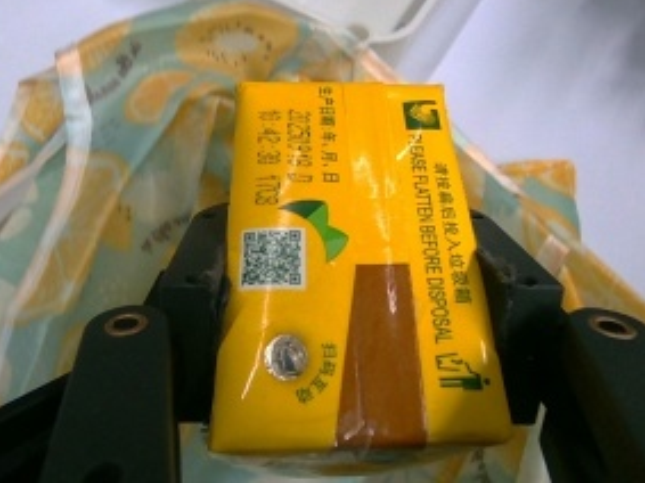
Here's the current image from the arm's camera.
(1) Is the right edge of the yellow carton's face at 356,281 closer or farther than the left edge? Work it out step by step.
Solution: Normal (right, down, forward): x=0.09, y=-0.47, z=-0.88
Result: farther
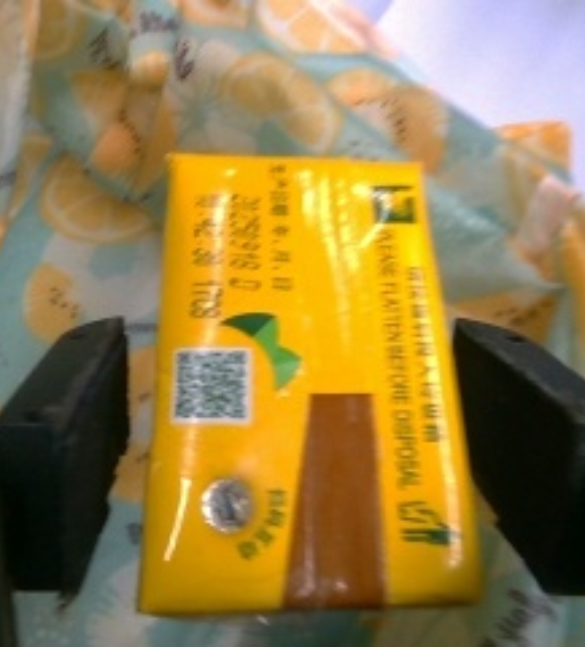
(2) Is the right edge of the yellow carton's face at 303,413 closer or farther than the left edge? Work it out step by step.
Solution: Normal (right, down, forward): x=0.14, y=-0.38, z=-0.91
Result: farther
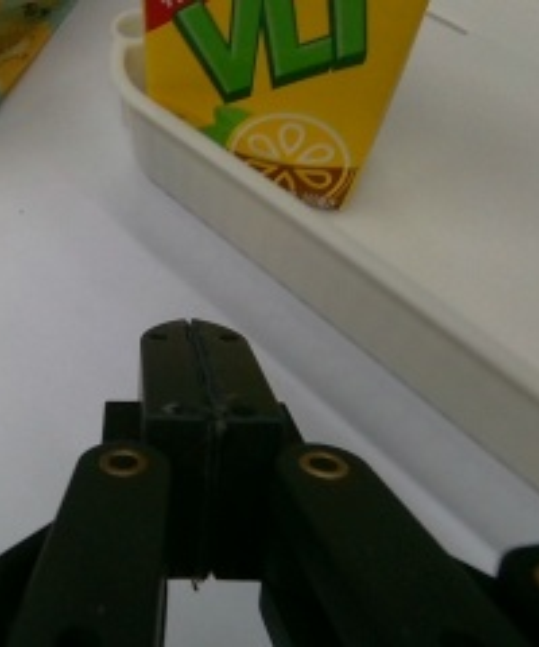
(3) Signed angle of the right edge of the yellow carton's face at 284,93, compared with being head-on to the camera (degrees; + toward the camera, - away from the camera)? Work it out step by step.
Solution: Normal (right, down, forward): x=-0.09, y=0.81, z=-0.58
Result: 3
